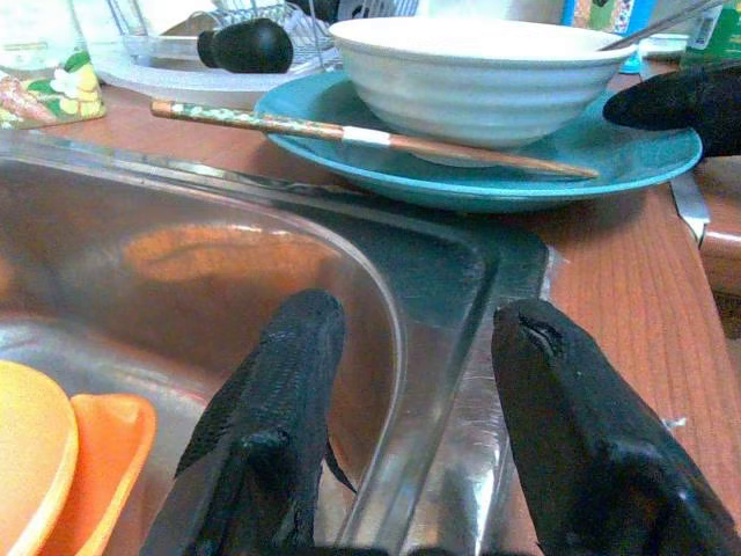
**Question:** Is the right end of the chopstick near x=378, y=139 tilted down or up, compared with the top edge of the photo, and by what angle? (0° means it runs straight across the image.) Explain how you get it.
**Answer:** Ends: right x=598, y=174; left x=151, y=106
Result: Down by 9 deg

